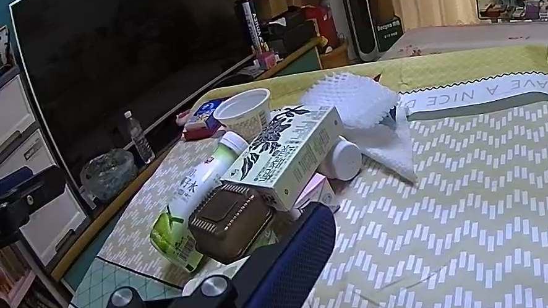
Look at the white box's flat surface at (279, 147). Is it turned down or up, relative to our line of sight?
up

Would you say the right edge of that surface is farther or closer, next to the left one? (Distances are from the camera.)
closer

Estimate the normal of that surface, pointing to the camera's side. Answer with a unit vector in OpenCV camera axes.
[-0.47, -0.74, -0.48]

